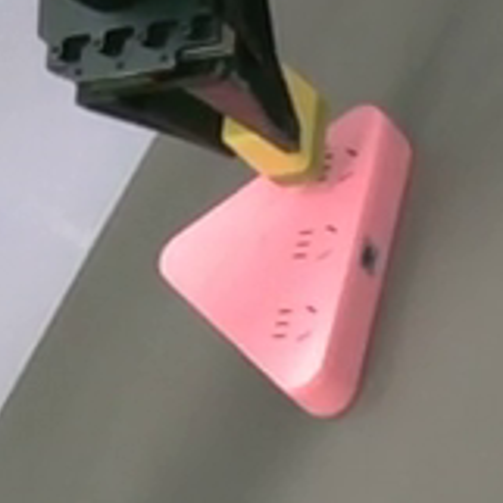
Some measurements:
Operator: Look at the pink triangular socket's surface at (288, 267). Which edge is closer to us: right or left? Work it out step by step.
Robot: Normal (right, down, forward): x=-0.52, y=-0.53, z=-0.67
Result: Right.
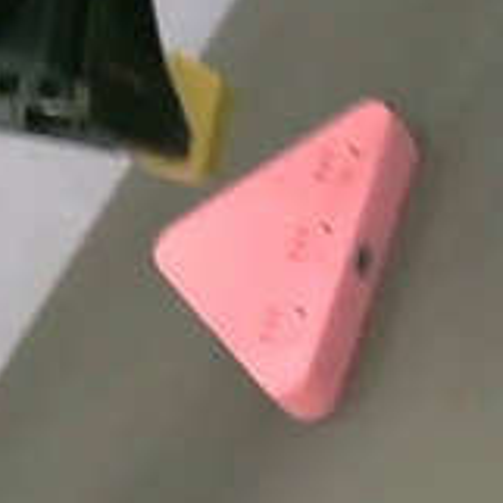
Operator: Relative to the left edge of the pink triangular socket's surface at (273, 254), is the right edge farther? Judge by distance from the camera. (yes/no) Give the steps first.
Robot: Normal (right, down, forward): x=-0.48, y=-0.53, z=-0.70
Result: No.
